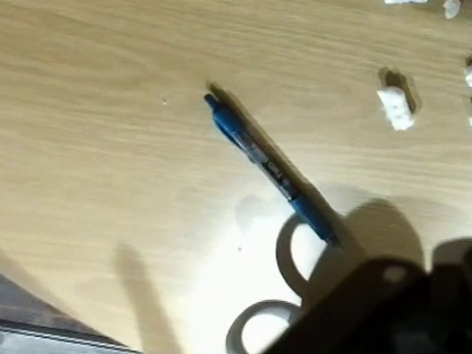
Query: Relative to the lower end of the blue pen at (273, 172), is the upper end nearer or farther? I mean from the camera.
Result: Nearer.
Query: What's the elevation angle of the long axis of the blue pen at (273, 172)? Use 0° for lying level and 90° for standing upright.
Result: 1°.
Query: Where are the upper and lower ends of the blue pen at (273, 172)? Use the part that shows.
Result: (204, 95) and (338, 245)
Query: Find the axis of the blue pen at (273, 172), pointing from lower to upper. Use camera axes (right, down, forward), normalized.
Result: (-0.65, -0.74, -0.20)
